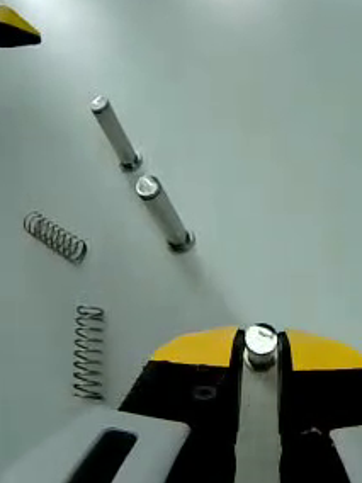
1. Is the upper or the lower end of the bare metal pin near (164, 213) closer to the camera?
upper
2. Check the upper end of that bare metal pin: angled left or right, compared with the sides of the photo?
left
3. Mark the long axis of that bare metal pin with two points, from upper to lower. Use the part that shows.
(142, 176) and (186, 250)
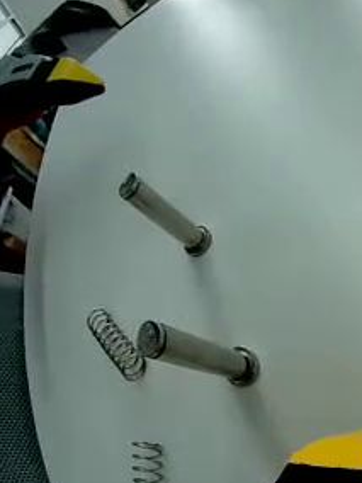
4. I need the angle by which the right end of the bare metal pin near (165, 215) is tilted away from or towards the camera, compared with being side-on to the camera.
40 degrees away
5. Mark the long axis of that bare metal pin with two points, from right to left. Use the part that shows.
(207, 248) and (124, 180)
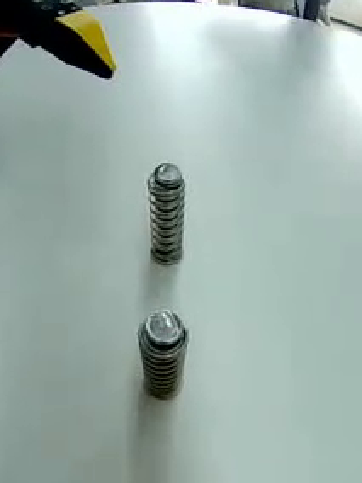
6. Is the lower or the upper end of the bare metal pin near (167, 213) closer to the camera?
upper
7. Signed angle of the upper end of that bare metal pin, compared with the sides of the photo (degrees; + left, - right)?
-1
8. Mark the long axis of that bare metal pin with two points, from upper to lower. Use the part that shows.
(168, 164) and (166, 262)
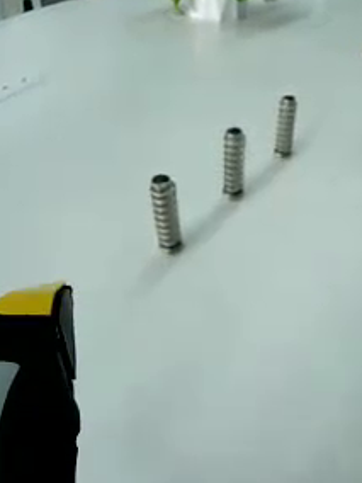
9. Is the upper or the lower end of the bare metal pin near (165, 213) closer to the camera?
upper
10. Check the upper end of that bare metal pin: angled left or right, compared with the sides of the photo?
left
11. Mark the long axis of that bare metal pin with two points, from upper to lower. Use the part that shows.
(160, 174) and (171, 252)
